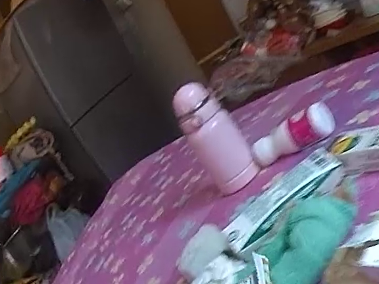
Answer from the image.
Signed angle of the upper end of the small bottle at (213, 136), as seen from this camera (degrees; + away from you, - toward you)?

-5

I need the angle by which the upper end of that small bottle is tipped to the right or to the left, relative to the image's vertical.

left by 30 degrees

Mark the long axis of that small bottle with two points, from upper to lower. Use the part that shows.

(184, 84) and (243, 187)

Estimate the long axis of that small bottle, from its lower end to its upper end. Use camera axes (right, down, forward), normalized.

(-0.56, -0.83, -0.06)

